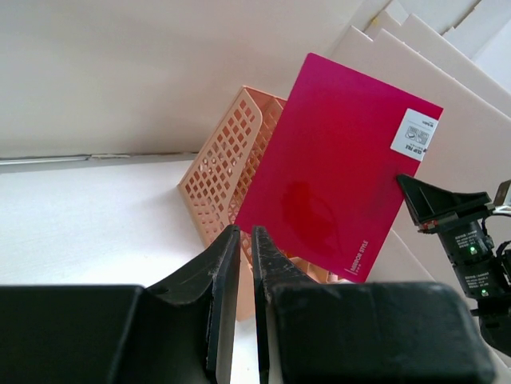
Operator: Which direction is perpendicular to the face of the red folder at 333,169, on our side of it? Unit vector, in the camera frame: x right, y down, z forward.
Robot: x=-0.15, y=0.05, z=-0.99
